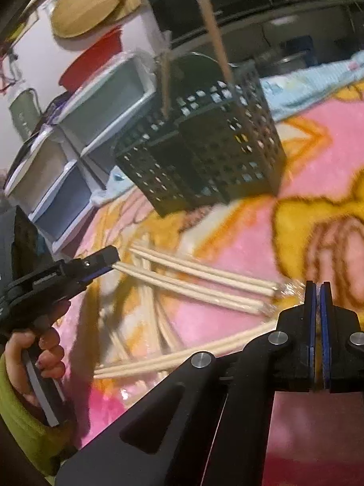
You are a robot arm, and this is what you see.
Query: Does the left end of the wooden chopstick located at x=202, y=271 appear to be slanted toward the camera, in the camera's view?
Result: No
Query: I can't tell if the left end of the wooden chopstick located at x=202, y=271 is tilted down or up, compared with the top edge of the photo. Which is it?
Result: Up
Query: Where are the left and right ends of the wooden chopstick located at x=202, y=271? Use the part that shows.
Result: x=129, y=247 and x=277, y=291
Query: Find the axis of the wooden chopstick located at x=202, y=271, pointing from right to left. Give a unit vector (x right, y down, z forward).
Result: (-0.66, -0.14, 0.74)
